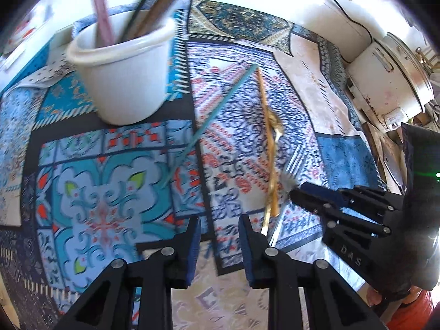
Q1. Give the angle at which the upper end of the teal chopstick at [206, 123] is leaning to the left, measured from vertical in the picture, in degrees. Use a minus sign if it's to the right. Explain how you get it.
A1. Ends: upper [256, 64]; lower [161, 187]
Result: -37

